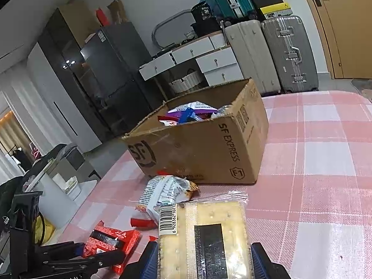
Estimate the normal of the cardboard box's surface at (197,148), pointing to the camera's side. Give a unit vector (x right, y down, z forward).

x=-0.45, y=0.55, z=-0.70

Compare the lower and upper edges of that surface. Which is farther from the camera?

lower

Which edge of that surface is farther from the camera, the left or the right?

left

